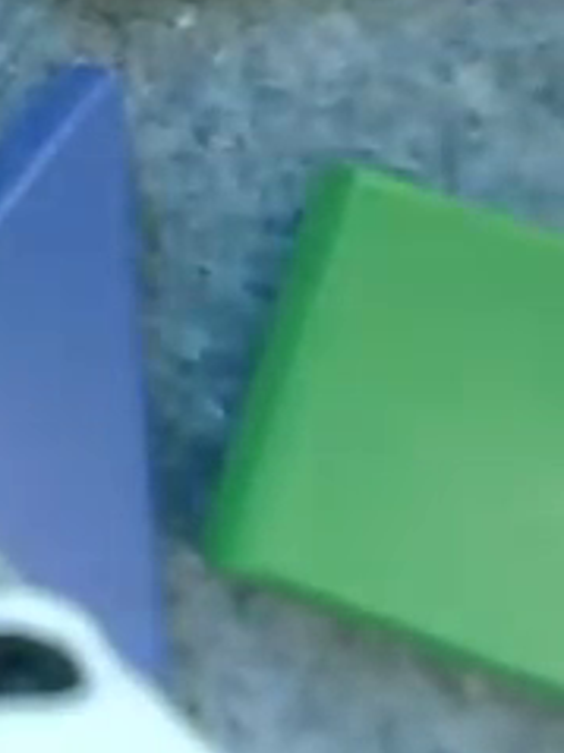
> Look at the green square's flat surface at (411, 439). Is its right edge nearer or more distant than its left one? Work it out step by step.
Normal (right, down, forward): [0.28, 0.13, -0.95]
Result: More distant
